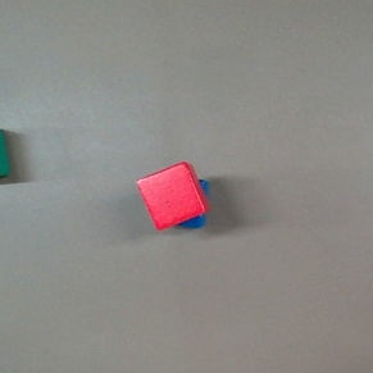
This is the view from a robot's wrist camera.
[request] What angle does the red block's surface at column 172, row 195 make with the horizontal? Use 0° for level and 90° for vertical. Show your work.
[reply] Normal (right, down, forward): (-0.16, 0.04, -0.99)
Up: (-0.16, -0.01, -0.99)
Result: 3 degrees.
